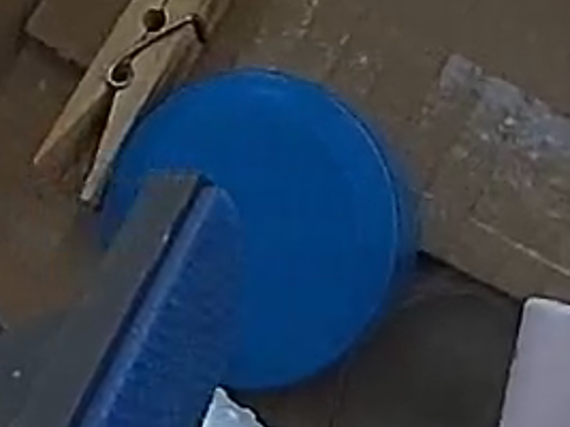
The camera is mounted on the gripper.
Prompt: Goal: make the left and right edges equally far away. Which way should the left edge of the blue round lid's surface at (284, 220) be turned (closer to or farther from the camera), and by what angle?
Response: turn it 19° closer to the camera

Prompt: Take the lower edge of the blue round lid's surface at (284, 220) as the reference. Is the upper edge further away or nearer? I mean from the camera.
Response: further away

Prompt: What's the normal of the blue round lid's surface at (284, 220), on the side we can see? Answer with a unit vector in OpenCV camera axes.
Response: (-0.33, -0.15, -0.93)

